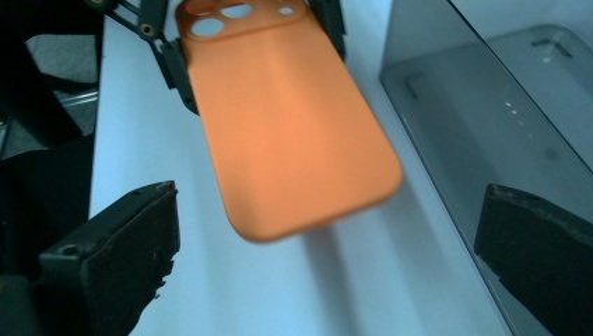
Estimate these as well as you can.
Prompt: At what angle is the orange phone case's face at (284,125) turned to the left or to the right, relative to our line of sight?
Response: to the left by 2°

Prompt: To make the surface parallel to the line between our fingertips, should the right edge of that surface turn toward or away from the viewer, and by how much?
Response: 0°

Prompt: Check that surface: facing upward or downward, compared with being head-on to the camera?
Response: upward

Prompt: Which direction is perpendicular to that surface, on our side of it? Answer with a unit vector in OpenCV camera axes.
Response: x=0.01, y=-0.45, z=-0.89

